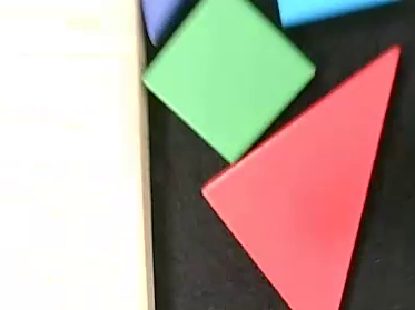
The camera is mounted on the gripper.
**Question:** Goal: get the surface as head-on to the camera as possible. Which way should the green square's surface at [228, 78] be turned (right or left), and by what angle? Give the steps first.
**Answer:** Normal (right, down, forward): [-0.14, 0.16, -0.98]
Result: turn it right by 6 degrees

